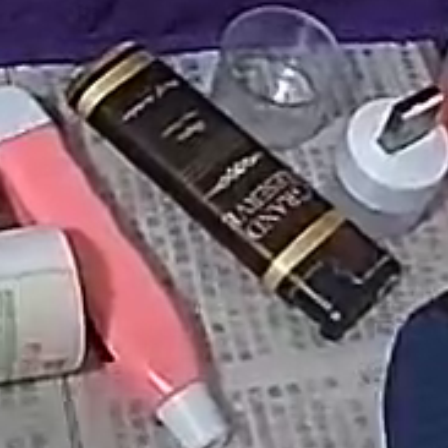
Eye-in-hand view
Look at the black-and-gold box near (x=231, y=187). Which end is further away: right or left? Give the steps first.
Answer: Ends: left (x=88, y=60); right (x=373, y=313)
Axis, right to left (right, down, forward): (-0.72, -0.65, 0.25)
Result: left
